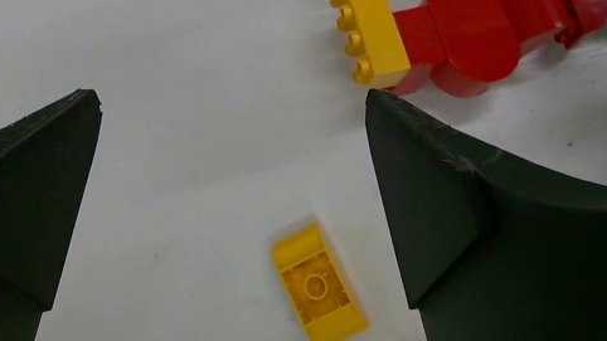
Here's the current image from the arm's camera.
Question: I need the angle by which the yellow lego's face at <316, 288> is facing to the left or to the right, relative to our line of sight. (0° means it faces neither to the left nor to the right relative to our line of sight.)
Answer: To the left by 8 deg

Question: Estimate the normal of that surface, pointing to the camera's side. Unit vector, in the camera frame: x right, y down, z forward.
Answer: (-0.15, -0.11, -0.98)

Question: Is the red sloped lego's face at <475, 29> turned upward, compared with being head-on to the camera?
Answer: Yes

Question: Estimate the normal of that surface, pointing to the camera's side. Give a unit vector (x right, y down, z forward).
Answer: (0.03, -0.11, -0.99)

